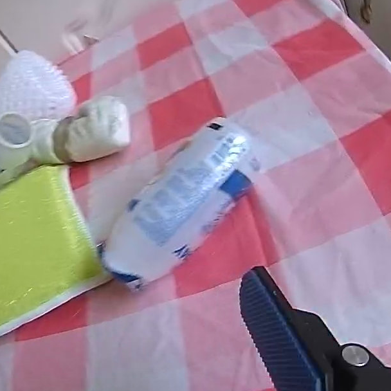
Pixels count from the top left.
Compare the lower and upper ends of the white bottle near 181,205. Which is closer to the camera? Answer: lower
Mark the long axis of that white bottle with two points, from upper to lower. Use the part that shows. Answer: 242,129 and 116,279
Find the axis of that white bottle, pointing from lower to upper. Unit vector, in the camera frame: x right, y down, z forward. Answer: [0.63, -0.76, 0.17]
